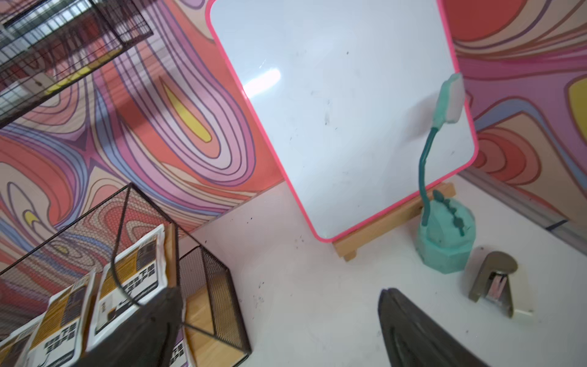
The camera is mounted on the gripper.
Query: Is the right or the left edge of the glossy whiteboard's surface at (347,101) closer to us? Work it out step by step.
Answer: Normal (right, down, forward): (0.12, 0.21, -0.97)
Result: Left
